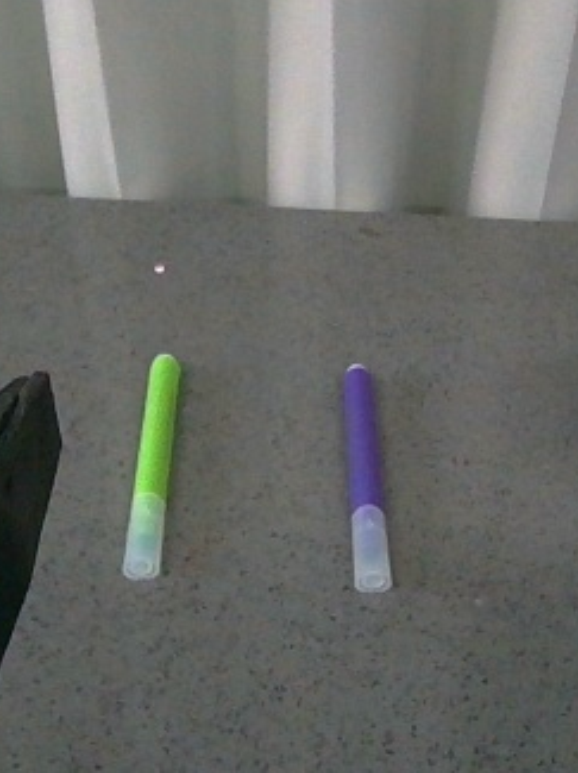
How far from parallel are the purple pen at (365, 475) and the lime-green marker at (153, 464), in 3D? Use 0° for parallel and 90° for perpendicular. 2°
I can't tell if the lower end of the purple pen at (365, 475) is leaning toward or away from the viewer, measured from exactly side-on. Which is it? toward
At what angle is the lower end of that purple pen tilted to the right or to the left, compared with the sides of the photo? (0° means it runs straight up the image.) 5° right
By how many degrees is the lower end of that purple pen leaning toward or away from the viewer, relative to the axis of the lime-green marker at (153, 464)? 2° toward
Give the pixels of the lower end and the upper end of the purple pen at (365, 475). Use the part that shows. (374, 591) and (356, 364)
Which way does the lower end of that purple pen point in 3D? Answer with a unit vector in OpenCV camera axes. [0.00, 0.66, -0.75]
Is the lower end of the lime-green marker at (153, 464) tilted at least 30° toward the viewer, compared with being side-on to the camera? yes
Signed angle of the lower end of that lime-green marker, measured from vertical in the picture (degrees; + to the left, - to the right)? 7
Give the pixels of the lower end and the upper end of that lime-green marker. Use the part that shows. (139, 579) and (167, 355)
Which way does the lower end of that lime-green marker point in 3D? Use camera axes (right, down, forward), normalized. [0.03, 0.68, -0.73]
